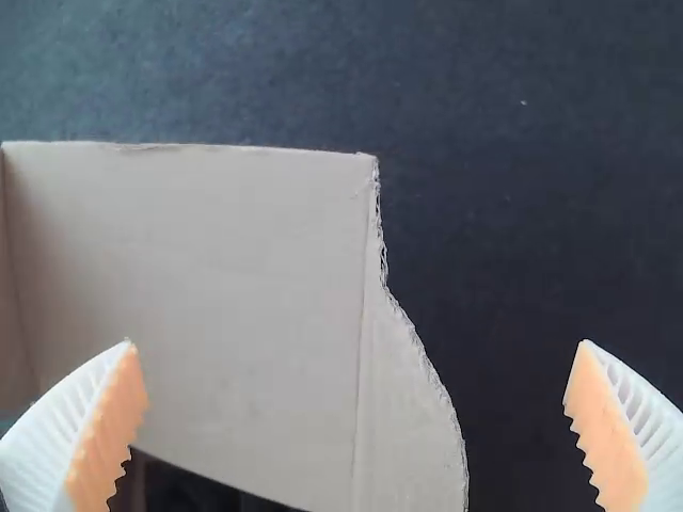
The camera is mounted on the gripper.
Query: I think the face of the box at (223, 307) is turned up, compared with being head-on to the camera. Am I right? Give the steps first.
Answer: Normal (right, down, forward): x=-0.29, y=0.21, z=-0.93
Result: no
